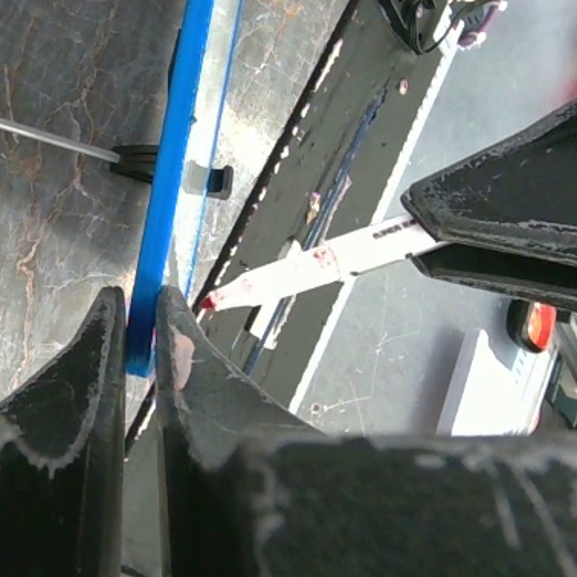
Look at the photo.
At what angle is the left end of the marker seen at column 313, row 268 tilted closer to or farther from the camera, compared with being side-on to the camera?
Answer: closer by 6 deg
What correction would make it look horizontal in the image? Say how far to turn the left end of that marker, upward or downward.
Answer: turn it up by 19 deg
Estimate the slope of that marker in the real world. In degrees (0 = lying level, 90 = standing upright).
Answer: 40 deg
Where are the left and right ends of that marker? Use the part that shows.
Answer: column 200, row 307 and column 433, row 225
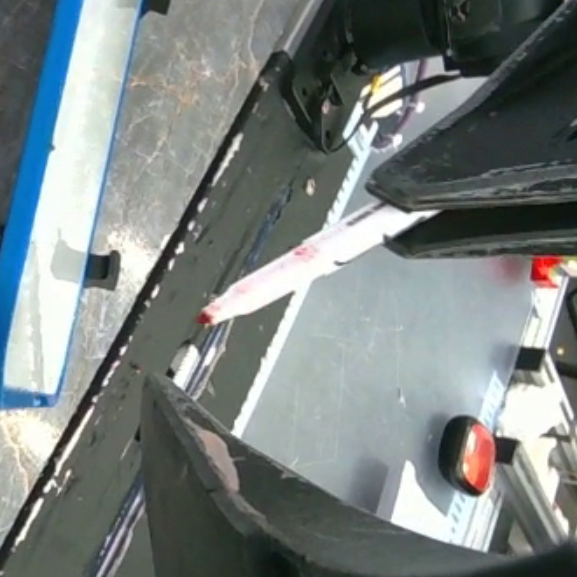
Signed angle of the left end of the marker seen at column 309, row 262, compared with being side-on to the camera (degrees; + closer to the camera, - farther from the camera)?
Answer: 14
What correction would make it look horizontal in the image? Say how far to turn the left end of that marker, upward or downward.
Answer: turn it up by 29 deg
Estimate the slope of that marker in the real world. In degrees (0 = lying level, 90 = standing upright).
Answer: 36 deg
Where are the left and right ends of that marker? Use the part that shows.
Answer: column 200, row 322 and column 429, row 195
